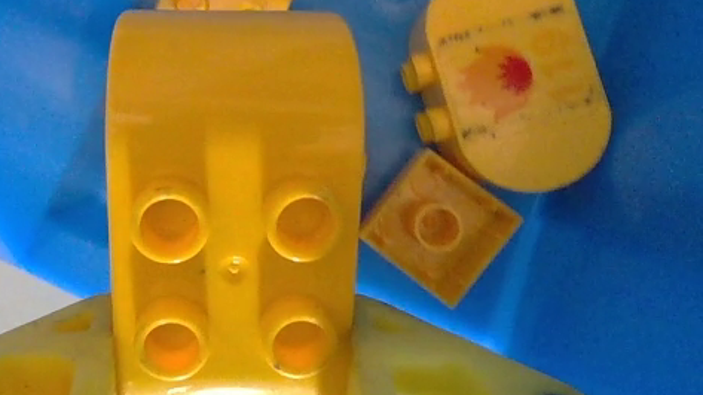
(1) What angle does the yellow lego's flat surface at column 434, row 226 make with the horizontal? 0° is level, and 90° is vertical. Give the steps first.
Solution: Normal (right, down, forward): (0.09, 0.03, -1.00)
Up: (0.03, 0.09, -1.00)
Result: 5°
